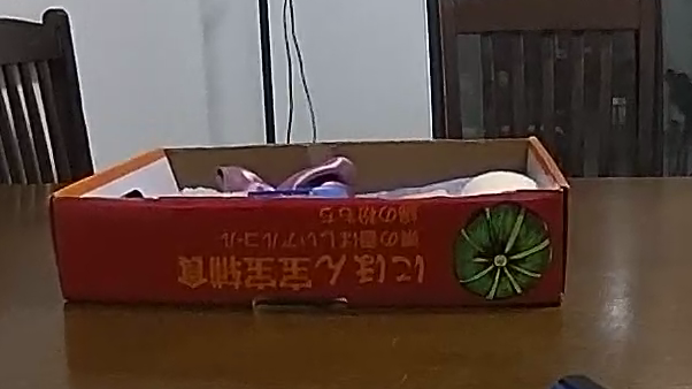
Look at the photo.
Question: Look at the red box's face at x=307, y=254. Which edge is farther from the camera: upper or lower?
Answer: Lower.

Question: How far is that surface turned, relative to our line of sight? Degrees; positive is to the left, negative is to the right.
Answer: 10

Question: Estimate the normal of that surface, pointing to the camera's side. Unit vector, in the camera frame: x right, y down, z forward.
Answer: x=-0.13, y=0.22, z=-0.97

